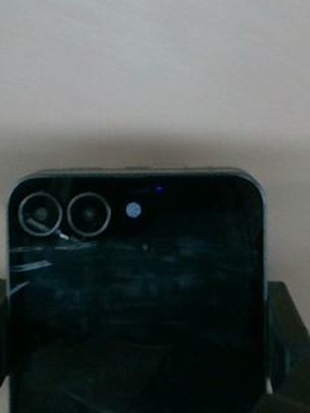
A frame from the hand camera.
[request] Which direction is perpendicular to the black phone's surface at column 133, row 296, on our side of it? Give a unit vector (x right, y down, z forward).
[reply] (-0.03, 0.17, -0.98)
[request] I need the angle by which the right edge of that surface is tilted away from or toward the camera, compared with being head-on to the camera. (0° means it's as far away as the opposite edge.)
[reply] toward by 4°
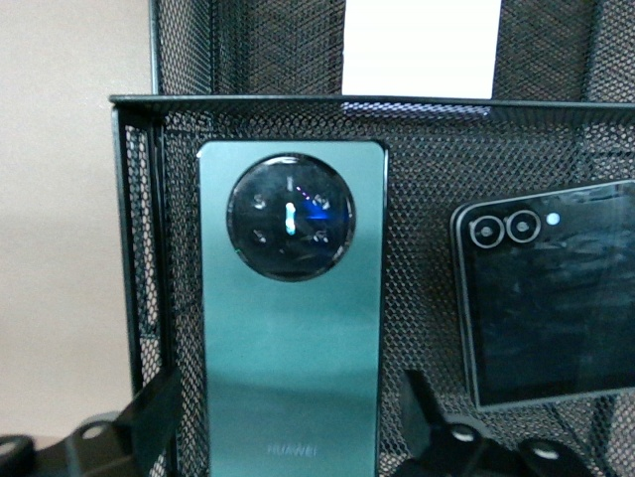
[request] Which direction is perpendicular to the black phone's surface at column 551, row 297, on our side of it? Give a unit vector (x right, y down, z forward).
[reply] (-0.08, 0.14, -0.99)
